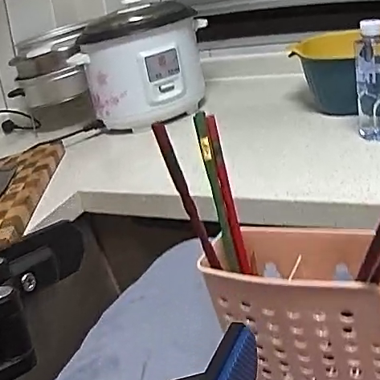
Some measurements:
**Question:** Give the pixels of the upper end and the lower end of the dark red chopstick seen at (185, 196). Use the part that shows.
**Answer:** (156, 122) and (218, 270)

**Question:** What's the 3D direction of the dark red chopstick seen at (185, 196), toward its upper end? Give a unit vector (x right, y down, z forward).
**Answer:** [-0.37, -0.88, -0.29]

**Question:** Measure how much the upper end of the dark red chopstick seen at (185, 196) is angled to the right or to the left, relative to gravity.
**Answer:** 7 degrees left

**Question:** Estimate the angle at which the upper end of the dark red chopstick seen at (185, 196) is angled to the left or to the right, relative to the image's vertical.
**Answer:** 23 degrees left

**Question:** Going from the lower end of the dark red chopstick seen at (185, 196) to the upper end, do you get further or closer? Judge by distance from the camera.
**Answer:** closer

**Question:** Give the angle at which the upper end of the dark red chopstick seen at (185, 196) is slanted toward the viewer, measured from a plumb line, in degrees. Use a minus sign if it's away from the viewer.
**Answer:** -6

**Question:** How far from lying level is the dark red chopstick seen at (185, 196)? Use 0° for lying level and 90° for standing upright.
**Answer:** 81 degrees

